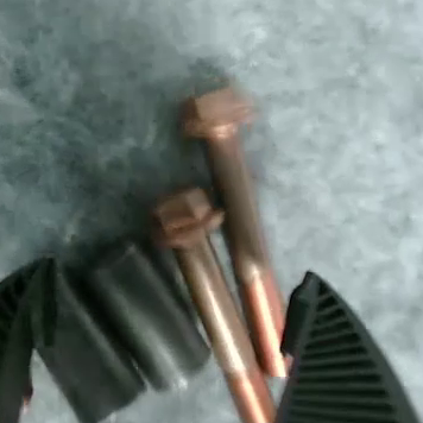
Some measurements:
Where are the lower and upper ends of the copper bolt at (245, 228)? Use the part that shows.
(279, 377) and (213, 91)
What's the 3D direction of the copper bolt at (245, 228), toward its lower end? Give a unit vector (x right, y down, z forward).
[0.21, 0.95, 0.21]
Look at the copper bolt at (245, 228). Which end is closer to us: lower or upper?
upper
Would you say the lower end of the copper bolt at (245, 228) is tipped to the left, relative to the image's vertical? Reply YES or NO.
NO
